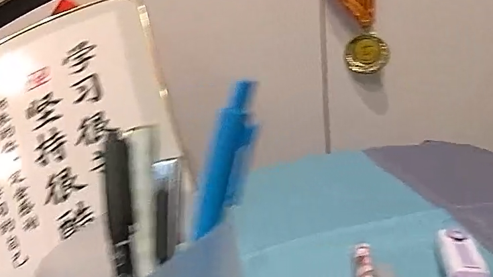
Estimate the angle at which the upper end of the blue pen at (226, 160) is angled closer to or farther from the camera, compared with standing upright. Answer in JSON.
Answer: {"direction": "farther", "degrees": 6}
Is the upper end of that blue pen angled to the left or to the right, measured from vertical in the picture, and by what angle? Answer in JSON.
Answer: {"direction": "right", "degrees": 15}
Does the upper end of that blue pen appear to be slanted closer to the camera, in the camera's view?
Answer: Yes
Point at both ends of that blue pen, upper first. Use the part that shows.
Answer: (250, 81) and (206, 241)
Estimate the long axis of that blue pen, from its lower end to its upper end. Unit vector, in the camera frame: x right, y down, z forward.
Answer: x=0.25, y=-0.96, z=-0.11
